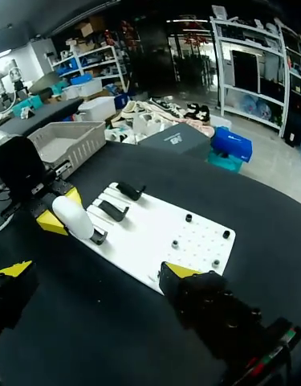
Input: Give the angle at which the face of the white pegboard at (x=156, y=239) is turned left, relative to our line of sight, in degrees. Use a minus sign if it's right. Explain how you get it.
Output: Normal (right, down, forward): (-0.06, -0.69, -0.72)
Result: 1
